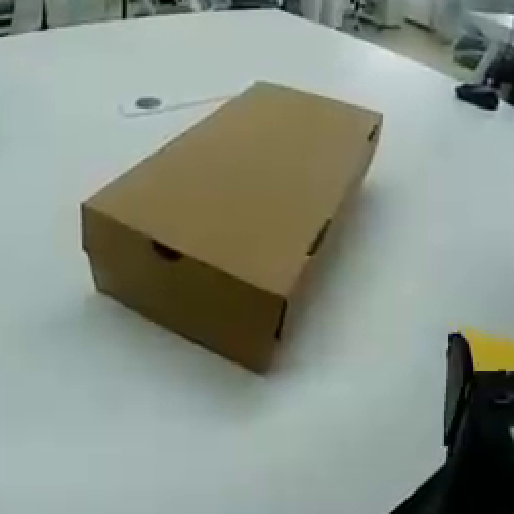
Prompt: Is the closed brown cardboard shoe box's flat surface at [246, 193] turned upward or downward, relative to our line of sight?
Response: Up.

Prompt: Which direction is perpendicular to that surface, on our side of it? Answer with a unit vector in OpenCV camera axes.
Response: x=0.10, y=-0.72, z=-0.69

